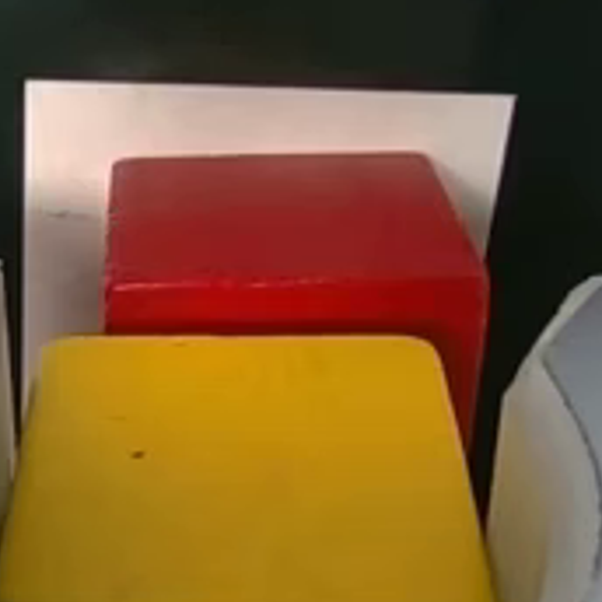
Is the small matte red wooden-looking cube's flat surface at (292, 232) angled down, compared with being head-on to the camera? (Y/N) N
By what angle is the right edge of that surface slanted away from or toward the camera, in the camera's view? 4 degrees away
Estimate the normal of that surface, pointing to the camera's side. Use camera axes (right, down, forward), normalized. [0.04, -0.90, -0.43]
